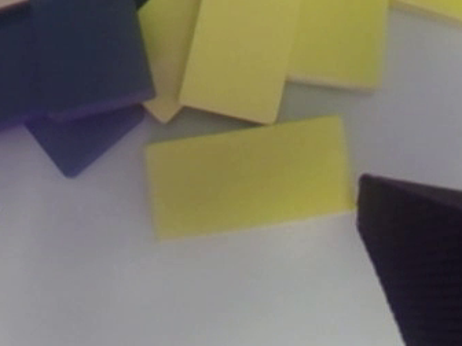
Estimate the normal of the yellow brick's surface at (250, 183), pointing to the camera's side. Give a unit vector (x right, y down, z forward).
x=-0.01, y=-0.05, z=-1.00
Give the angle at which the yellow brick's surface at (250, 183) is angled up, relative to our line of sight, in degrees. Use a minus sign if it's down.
2
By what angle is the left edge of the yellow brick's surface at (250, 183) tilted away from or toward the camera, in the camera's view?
1 degree toward.
